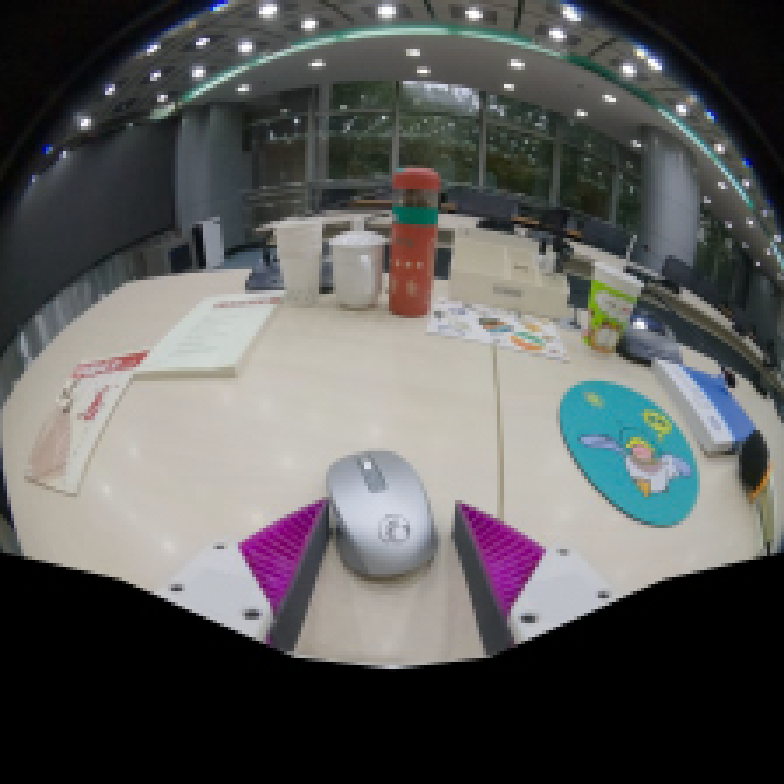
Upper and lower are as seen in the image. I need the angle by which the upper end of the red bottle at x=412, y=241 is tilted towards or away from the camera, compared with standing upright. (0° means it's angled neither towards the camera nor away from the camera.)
Away by 3 degrees.
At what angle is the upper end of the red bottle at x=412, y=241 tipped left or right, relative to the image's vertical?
Right by 4 degrees.
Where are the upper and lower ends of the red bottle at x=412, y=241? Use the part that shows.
x=417, y=168 and x=407, y=316
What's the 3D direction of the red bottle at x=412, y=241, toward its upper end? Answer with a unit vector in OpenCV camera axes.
[0.04, -0.81, -0.58]
